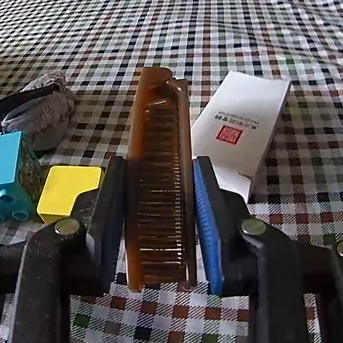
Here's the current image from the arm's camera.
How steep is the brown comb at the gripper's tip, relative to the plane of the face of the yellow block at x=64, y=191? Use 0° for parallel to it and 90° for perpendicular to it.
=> 12°.
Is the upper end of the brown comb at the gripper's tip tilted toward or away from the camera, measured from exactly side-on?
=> Away.
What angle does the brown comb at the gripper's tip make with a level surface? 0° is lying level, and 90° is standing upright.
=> 12°.
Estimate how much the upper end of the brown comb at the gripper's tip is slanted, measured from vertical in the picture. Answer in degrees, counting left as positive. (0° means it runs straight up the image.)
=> 1
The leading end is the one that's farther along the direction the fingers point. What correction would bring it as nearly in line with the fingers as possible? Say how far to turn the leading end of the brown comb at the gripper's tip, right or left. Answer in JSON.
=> {"turn": "right", "degrees": 1}
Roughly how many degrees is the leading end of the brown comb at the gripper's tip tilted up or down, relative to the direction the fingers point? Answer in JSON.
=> {"direction": "up", "degrees": 34}
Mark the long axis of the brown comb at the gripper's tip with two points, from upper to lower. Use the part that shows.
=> x=157, y=67 and x=162, y=291
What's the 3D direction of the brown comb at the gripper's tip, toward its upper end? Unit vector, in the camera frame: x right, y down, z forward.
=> [-0.04, -0.90, 0.43]
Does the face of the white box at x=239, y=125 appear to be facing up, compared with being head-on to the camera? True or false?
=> True.
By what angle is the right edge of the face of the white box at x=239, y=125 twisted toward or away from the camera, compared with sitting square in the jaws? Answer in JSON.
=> {"direction": "toward", "degrees": 8}
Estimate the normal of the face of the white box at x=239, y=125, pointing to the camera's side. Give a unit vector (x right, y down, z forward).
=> [-0.10, -0.60, -0.79]
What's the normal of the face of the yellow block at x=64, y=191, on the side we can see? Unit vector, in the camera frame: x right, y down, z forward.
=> [-0.09, -0.60, -0.80]
